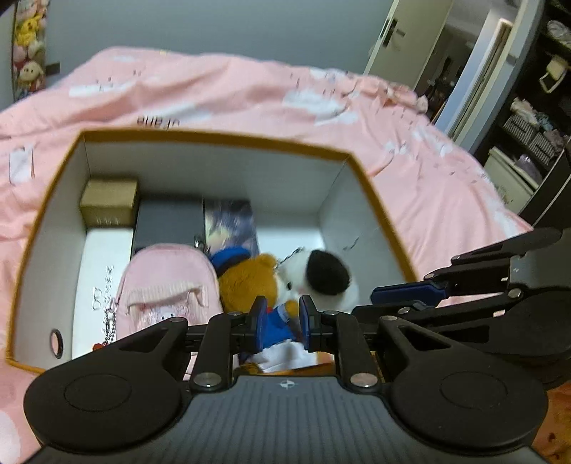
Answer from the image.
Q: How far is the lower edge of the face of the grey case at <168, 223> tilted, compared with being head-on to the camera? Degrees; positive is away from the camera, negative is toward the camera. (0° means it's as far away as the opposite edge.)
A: -42
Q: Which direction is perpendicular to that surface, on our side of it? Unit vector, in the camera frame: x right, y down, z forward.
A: [0.30, -0.64, -0.71]
